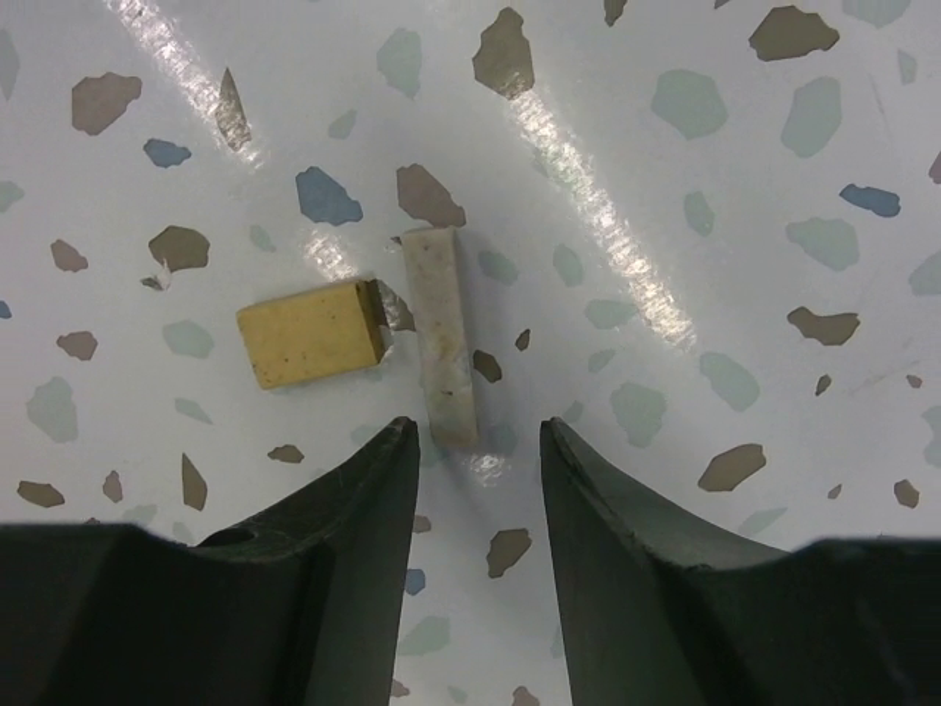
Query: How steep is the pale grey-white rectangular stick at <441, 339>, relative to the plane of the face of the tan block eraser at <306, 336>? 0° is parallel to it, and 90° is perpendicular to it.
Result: 2°
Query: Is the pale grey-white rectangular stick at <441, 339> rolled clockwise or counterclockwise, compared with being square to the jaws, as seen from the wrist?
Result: CCW
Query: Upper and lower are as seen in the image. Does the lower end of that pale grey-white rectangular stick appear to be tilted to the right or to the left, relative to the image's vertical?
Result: right
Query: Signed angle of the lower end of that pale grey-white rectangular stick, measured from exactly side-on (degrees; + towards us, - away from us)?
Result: -14
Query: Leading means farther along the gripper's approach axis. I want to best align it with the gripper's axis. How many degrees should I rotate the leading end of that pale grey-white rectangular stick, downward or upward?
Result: turn it 56° down
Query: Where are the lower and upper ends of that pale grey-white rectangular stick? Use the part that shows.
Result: <458, 447> and <424, 229>
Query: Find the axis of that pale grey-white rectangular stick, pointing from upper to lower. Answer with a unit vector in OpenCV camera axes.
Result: (0.14, 0.96, 0.26)
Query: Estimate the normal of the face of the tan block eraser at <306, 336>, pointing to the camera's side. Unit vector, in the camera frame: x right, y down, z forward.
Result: (-0.04, 0.24, -0.97)
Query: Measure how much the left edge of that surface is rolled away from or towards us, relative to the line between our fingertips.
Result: 1° away
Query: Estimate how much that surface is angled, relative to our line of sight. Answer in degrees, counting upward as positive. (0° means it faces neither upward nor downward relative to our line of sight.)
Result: -13
